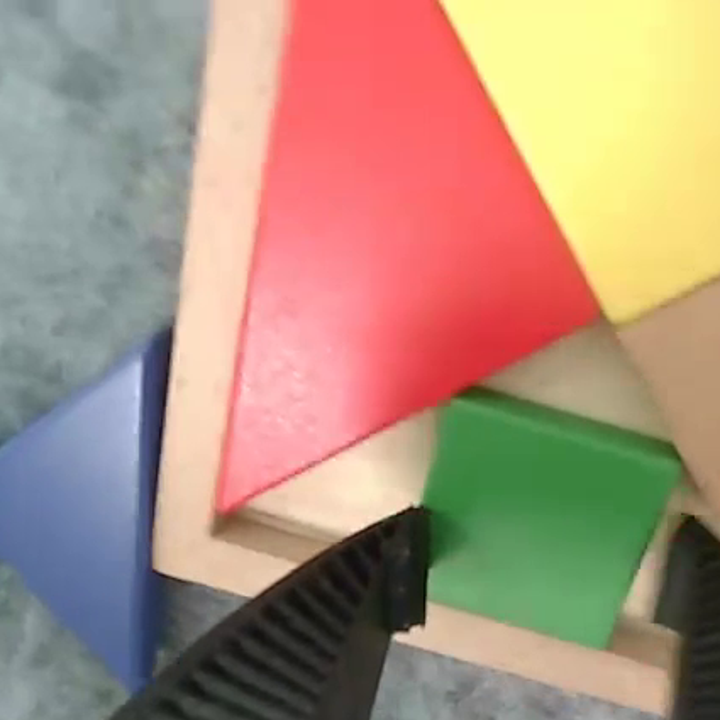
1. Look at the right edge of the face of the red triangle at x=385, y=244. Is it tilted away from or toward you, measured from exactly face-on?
toward me
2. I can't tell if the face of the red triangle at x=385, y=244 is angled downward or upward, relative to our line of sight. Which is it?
downward
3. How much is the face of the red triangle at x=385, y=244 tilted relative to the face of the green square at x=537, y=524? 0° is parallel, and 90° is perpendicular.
3°
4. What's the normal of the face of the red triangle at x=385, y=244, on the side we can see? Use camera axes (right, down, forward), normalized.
x=-0.17, y=0.30, z=-0.94
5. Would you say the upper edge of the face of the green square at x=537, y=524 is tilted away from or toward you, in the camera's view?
toward me
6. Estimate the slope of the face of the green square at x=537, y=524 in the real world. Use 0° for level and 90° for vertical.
2°
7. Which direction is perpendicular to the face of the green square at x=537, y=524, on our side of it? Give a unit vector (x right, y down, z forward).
x=-0.22, y=0.29, z=-0.93
